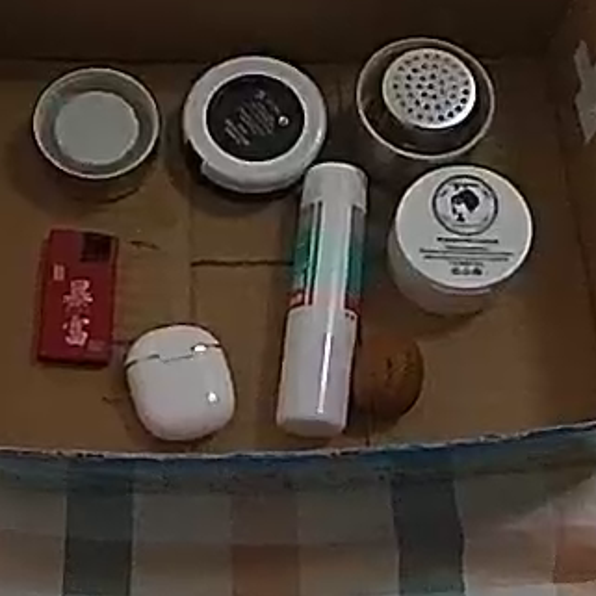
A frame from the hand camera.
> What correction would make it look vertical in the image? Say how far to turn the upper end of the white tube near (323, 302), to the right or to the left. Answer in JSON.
{"turn": "left", "degrees": 4}
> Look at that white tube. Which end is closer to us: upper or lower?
lower
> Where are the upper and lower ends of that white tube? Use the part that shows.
(332, 163) and (312, 439)
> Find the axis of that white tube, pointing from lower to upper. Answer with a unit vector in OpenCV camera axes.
[0.07, -0.94, 0.33]
